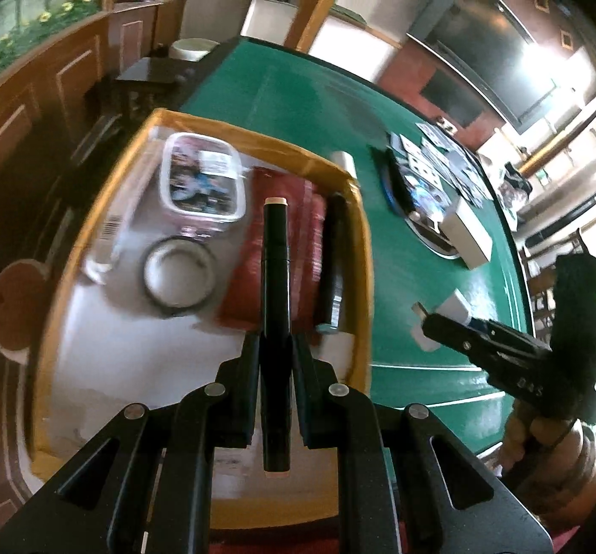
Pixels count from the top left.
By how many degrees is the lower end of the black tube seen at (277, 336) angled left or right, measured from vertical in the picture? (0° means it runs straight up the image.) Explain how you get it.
Ends: lower (277, 472); upper (276, 198)
Result: 0°.
